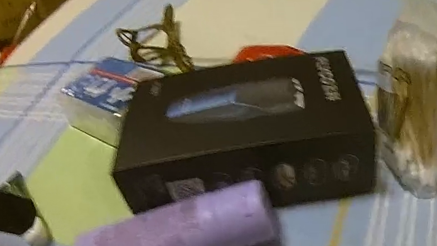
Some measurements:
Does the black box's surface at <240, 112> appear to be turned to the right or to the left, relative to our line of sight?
left
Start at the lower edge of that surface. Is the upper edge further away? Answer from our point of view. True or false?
true
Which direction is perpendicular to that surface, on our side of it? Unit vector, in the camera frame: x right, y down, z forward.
(-0.20, -0.76, -0.62)
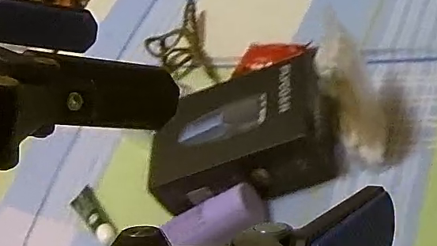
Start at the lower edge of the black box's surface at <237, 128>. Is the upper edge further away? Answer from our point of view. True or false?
true
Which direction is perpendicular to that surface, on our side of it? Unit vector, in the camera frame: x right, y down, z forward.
(-0.49, -0.62, -0.62)
